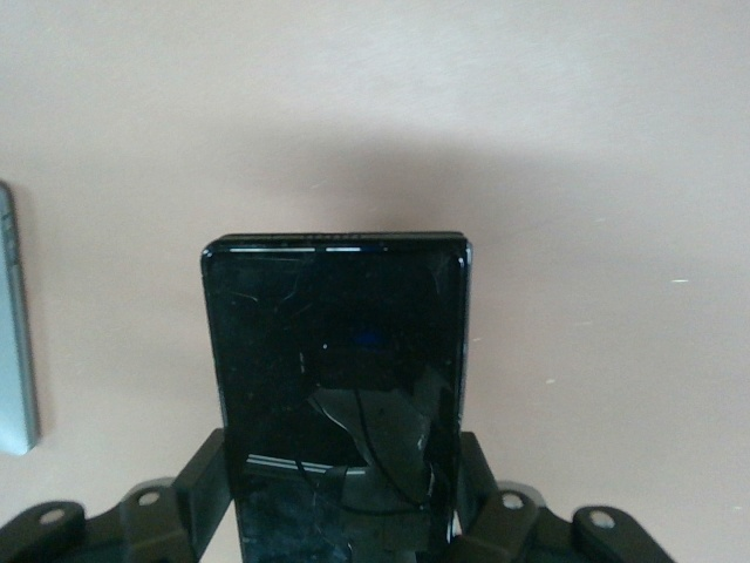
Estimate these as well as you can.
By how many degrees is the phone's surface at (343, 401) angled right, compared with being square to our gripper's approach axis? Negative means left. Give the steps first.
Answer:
Normal (right, down, forward): x=-0.08, y=0.28, z=-0.96
Fingers: x=0.00, y=-0.11, z=0.99
Result: -5
